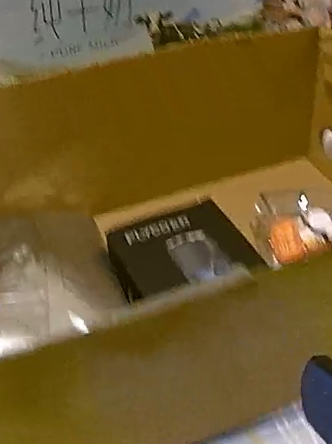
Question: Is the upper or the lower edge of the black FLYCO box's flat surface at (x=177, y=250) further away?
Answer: the upper edge

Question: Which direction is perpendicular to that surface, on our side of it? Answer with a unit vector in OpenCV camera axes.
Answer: x=-0.01, y=-0.78, z=-0.63

